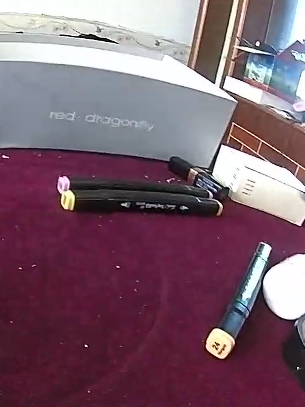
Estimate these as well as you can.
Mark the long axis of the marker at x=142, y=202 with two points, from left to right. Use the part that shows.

x=60, y=200 and x=222, y=209

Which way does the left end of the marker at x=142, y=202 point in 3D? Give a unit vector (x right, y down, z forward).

[-0.83, -0.03, -0.55]

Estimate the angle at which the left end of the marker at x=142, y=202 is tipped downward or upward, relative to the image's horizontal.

Up by 3°

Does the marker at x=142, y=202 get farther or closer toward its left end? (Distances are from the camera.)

Closer

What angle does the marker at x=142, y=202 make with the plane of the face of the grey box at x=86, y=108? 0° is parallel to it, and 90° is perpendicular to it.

6°

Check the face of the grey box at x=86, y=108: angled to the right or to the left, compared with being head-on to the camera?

Right

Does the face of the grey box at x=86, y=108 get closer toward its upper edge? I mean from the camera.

Yes

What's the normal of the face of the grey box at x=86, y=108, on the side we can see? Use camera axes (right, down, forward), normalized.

[0.33, 0.61, -0.72]

